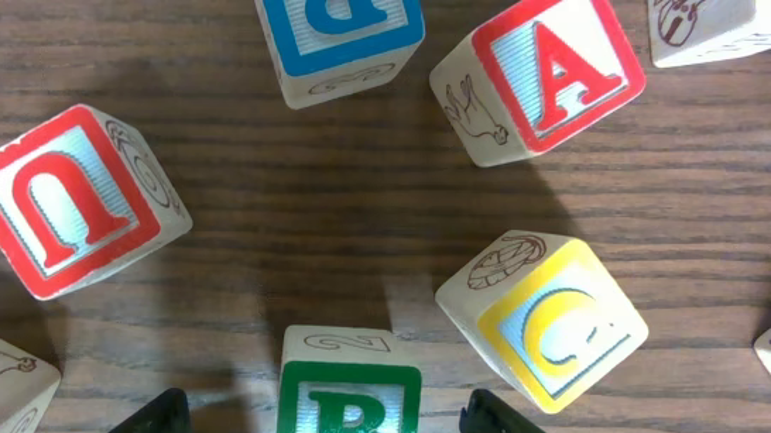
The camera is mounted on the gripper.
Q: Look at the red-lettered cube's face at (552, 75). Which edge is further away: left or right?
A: the right edge
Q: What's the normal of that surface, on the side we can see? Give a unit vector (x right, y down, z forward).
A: [0.19, 0.04, -0.98]
